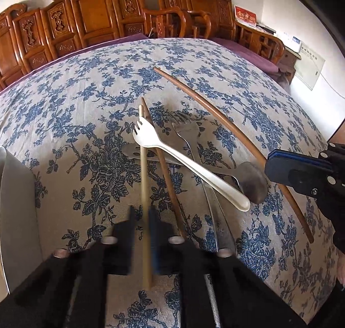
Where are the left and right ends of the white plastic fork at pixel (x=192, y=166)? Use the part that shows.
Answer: (x=132, y=127) and (x=249, y=208)
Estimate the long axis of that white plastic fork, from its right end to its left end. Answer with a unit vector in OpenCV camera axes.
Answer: [-0.82, -0.56, 0.15]
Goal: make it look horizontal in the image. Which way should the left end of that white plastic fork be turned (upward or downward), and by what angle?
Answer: turn it 35° down
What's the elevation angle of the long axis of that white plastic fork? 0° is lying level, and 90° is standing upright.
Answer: 4°
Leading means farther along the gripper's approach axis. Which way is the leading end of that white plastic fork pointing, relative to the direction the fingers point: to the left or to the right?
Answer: left
